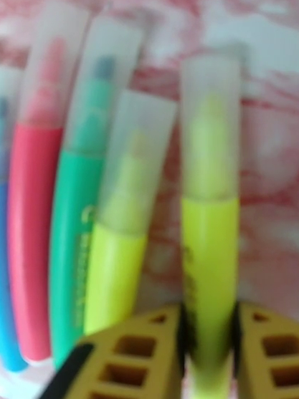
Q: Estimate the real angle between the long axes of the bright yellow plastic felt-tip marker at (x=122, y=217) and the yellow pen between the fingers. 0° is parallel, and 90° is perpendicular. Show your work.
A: Ends: lower (x=106, y=337); upper (x=149, y=95)
Axis, upper to lower (right, down, forward): x=-0.21, y=0.96, z=0.18
Other ends: upper (x=210, y=54); lower (x=209, y=398)
Other axis, lower to upper: x=-0.02, y=-0.99, z=-0.15
Result: 13°
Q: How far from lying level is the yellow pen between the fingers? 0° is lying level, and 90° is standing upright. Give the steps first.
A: Ends: lower (x=209, y=398); upper (x=210, y=54)
Axis, upper to lower (right, down, forward): x=0.02, y=0.99, z=0.15
Up: x=-0.21, y=0.26, z=-0.94
Result: 6°
